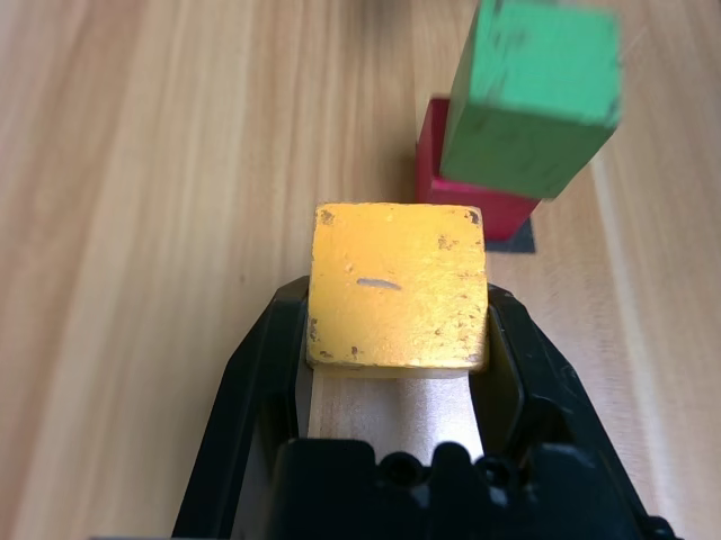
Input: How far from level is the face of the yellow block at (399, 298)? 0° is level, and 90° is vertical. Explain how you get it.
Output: Normal (right, down, forward): (-0.01, -0.36, -0.93)
Up: (0.02, -0.37, -0.93)
Result: 2 deg
